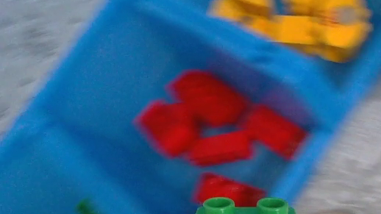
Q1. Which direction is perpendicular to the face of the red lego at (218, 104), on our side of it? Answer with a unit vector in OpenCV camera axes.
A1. x=-0.20, y=-0.45, z=-0.87

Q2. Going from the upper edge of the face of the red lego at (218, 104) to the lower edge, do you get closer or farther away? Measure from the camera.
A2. Closer.

